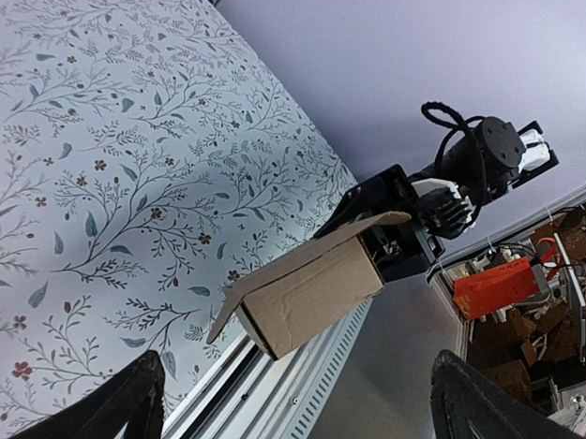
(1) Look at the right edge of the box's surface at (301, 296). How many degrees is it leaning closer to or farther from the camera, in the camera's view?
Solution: 16° farther from the camera
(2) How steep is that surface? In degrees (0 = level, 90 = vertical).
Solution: 35°
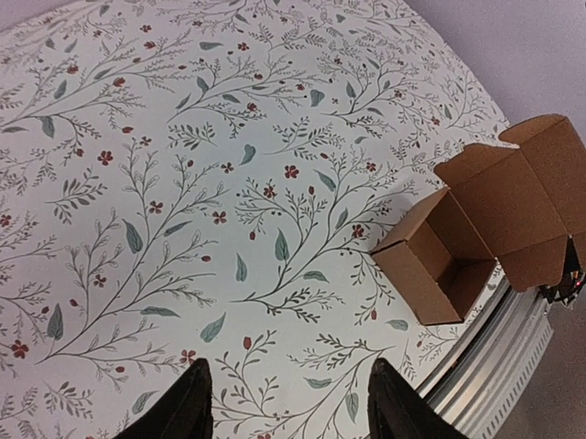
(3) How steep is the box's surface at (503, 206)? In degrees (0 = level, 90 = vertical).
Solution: 87°
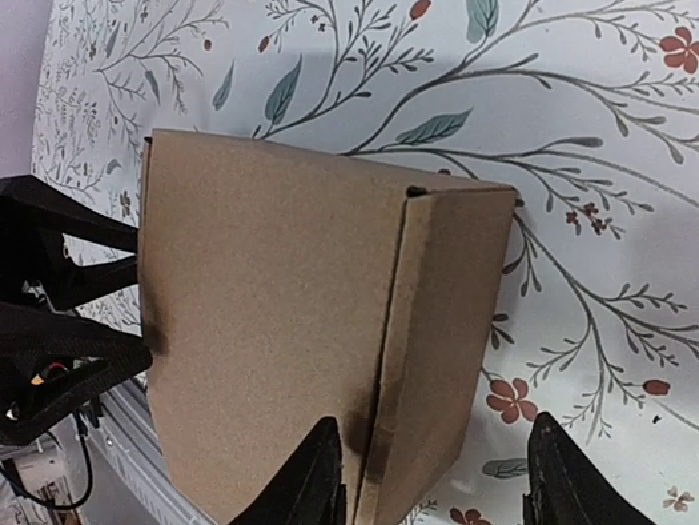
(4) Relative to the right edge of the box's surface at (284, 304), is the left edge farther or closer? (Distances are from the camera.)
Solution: farther
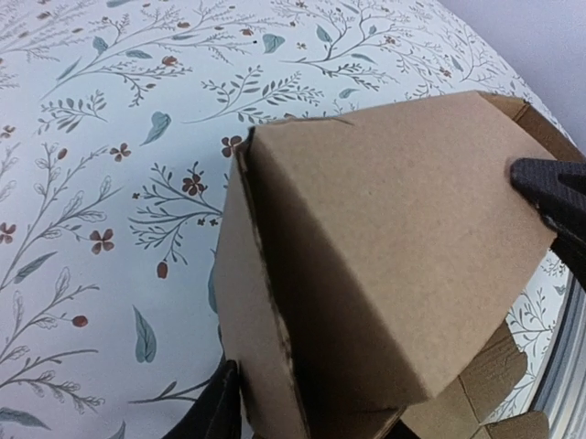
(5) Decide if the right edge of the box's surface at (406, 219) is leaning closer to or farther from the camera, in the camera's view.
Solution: farther from the camera
